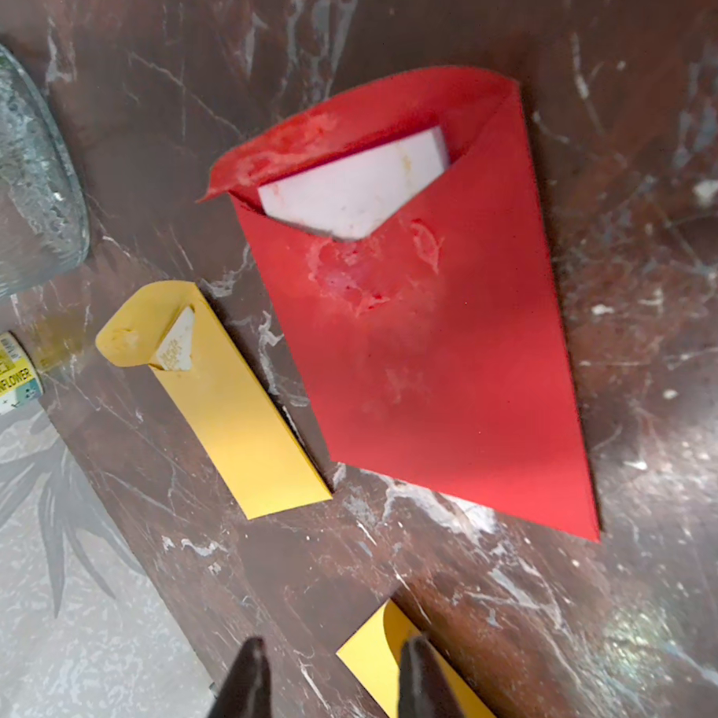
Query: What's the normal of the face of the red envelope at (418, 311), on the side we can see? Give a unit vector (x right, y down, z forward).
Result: [-0.63, 0.50, -0.60]
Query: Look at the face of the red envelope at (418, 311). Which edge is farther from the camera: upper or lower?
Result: lower
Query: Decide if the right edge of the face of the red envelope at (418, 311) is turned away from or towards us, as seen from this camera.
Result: towards
